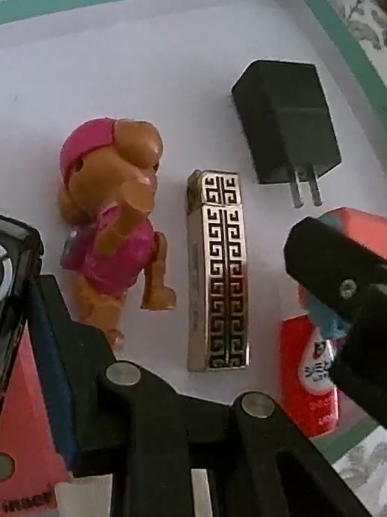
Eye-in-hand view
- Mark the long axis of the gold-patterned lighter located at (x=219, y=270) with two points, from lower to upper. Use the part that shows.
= (x=217, y=372) and (x=213, y=167)
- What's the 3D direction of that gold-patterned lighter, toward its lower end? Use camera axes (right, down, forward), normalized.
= x=0.03, y=0.98, z=-0.21
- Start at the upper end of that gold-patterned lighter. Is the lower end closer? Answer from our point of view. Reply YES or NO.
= YES
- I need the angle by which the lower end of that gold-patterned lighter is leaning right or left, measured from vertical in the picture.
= Right by 1 degree.
